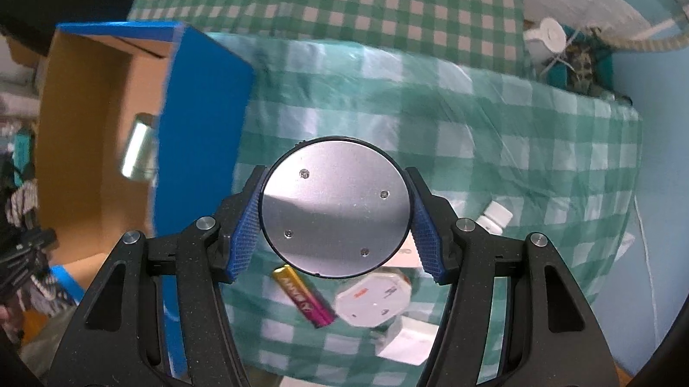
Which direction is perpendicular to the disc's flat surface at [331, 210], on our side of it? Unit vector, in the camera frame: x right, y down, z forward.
(0.01, 0.15, -0.99)
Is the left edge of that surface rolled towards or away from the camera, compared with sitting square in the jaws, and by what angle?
2 deg away from the camera.
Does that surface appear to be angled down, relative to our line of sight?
Yes.
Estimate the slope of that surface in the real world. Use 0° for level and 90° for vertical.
6 deg.
